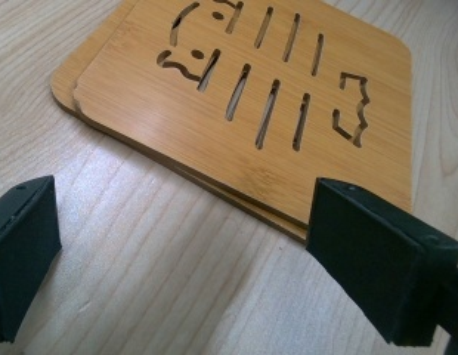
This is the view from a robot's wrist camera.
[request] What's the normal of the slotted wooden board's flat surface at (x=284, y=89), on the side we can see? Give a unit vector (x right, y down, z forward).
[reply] x=0.40, y=-0.42, z=-0.81
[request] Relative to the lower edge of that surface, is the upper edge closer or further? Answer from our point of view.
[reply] Further.
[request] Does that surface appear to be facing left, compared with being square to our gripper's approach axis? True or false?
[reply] False.
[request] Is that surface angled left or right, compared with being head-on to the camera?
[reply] Right.
